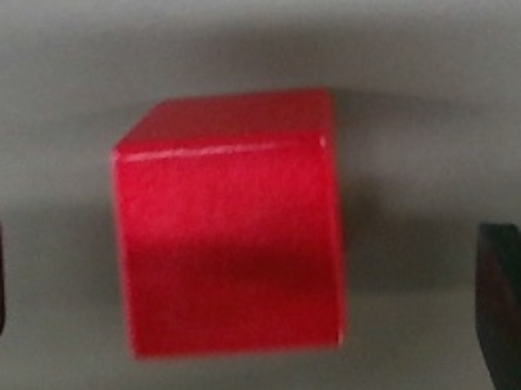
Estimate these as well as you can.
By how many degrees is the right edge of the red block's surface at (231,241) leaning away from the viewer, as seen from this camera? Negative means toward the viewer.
-6

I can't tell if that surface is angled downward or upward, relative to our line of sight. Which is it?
Down.

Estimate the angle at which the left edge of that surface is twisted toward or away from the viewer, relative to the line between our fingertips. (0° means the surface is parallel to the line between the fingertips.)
Away by 1°.

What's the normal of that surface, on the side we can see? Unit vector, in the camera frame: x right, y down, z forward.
[-0.06, 0.33, -0.94]

